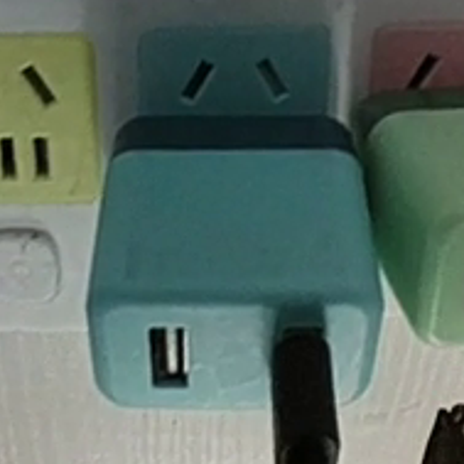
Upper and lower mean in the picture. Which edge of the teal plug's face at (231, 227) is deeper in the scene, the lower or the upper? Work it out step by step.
Normal (right, down, forward): (0.00, -0.74, -0.67)
Result: upper
